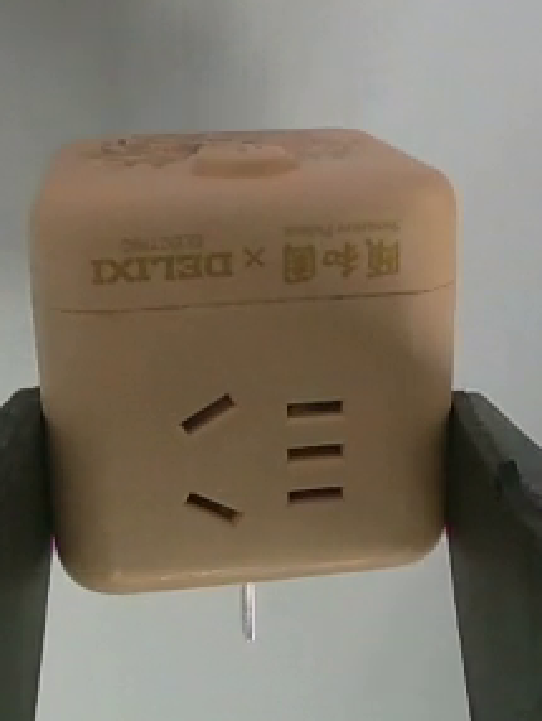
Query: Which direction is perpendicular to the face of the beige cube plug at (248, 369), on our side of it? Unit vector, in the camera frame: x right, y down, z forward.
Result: [0.13, 0.34, -0.93]
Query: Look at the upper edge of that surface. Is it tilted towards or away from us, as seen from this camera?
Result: towards
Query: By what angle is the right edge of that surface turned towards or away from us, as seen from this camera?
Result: away by 7 degrees
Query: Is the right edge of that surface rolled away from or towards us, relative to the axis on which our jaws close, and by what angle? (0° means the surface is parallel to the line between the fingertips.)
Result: away by 7 degrees
